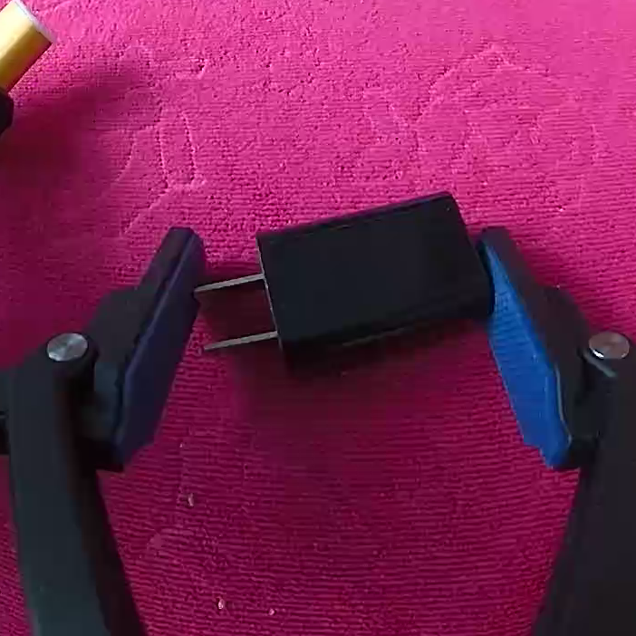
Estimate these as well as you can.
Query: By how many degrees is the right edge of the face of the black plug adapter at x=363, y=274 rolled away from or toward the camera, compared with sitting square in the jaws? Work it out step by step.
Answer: Normal (right, down, forward): x=-0.06, y=-0.26, z=-0.97
Line between the fingertips: x=1.00, y=0.01, z=-0.03
Result: 2° toward.
